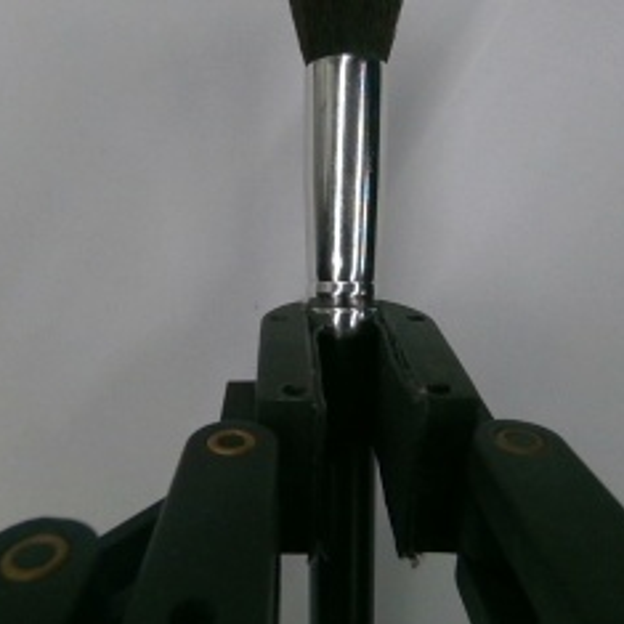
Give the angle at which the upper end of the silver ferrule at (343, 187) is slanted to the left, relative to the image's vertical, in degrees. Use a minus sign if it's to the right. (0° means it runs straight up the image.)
-1
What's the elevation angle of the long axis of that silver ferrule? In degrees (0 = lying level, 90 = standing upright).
14°
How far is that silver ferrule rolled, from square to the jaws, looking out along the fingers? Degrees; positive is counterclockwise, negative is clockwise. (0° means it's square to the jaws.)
-1
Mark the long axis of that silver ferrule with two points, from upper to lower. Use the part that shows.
(346, 54) and (340, 309)
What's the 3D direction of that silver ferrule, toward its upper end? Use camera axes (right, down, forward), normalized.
x=0.02, y=-0.99, z=-0.12
